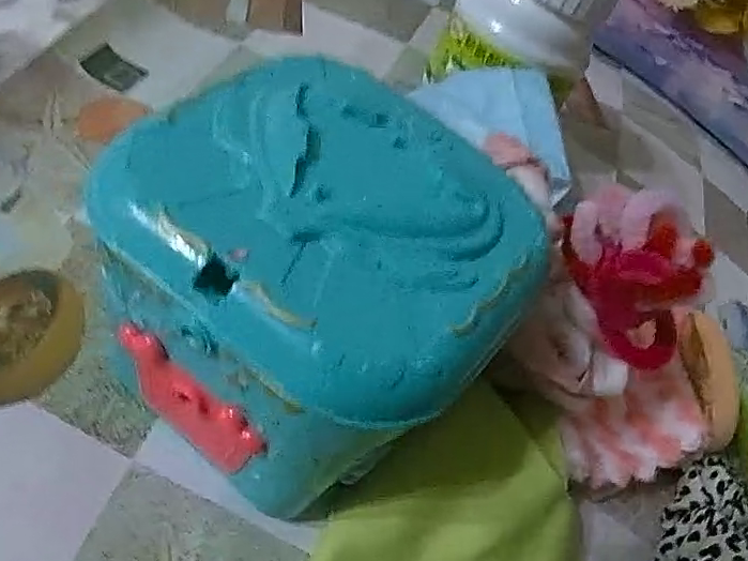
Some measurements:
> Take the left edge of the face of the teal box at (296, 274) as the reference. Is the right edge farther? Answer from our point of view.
yes
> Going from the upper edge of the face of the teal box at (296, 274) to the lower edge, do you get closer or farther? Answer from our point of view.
closer
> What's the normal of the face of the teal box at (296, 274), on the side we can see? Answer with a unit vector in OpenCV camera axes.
(0.30, -0.53, -0.79)
